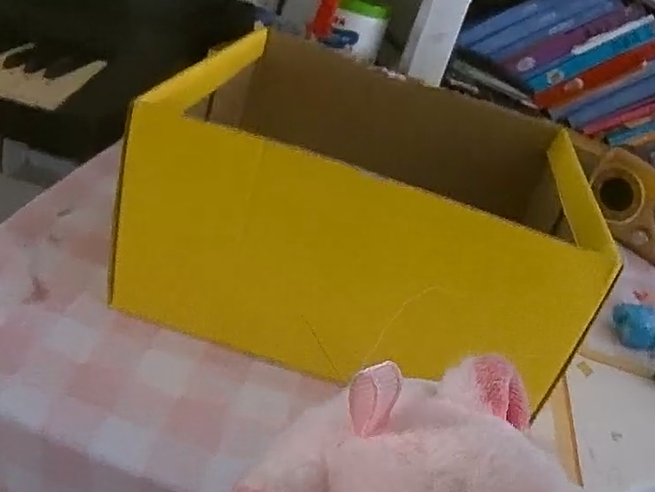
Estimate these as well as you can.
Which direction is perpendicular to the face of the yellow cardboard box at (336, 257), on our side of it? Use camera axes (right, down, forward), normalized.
(-0.19, 0.45, -0.87)

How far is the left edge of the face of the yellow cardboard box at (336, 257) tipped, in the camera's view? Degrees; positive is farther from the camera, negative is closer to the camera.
12

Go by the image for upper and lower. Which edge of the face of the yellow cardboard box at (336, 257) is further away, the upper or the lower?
lower

